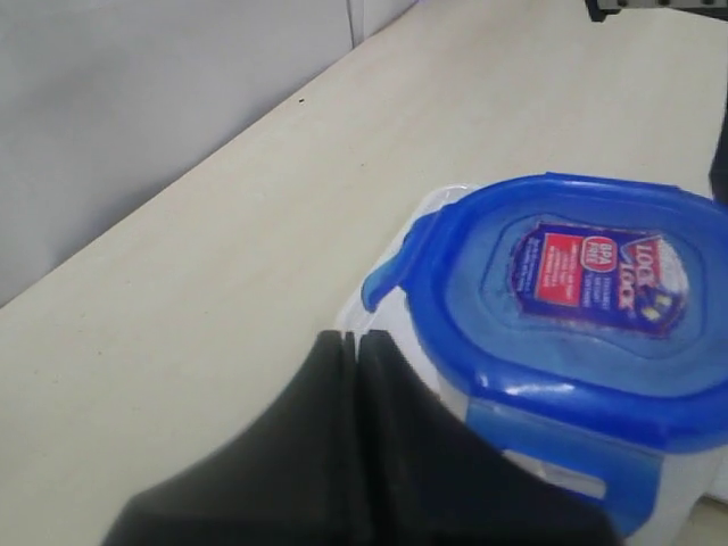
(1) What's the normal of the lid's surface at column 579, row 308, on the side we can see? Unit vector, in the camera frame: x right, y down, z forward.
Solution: (-0.19, -0.73, -0.65)
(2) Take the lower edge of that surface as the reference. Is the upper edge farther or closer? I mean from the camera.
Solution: Farther.
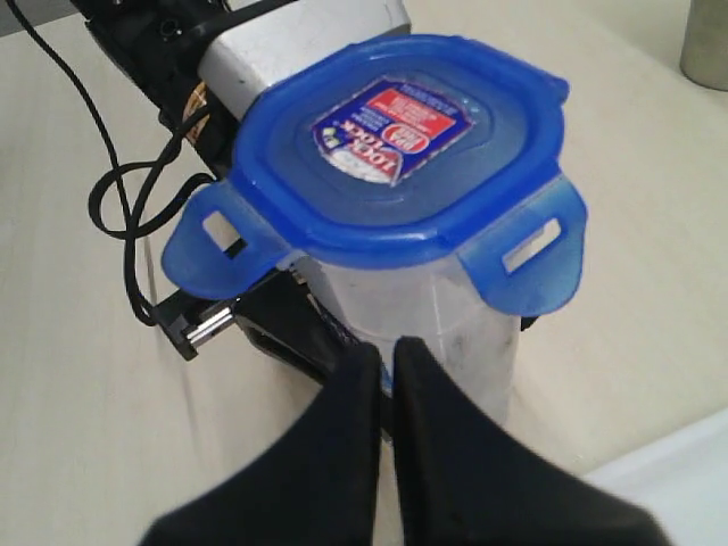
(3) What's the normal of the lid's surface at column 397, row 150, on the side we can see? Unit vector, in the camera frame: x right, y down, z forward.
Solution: (-0.15, -0.55, -0.82)
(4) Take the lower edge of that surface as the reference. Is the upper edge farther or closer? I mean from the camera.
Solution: Farther.
